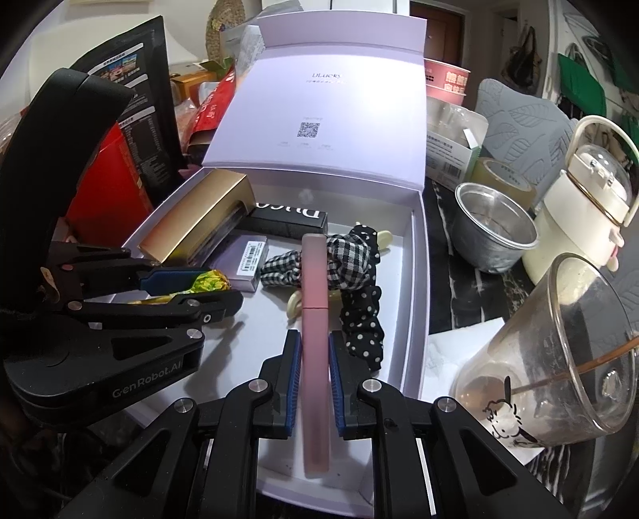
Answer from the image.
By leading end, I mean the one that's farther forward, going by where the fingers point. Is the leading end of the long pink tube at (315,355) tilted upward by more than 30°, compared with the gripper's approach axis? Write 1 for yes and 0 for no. 1
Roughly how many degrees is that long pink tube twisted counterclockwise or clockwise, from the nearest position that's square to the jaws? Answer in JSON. {"direction": "none", "degrees": 0}
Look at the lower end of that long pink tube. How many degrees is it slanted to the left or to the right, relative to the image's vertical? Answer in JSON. {"direction": "none", "degrees": 0}
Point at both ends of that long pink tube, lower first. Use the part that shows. (316,474) and (315,234)
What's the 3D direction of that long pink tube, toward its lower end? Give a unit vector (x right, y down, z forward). (0.01, 0.91, -0.41)
